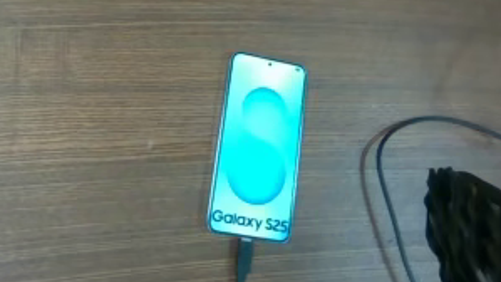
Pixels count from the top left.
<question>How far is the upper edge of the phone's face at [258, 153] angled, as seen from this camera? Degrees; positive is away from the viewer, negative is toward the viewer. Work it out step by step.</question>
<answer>Normal (right, down, forward): (0.35, -0.01, -0.94)
Result: 0</answer>
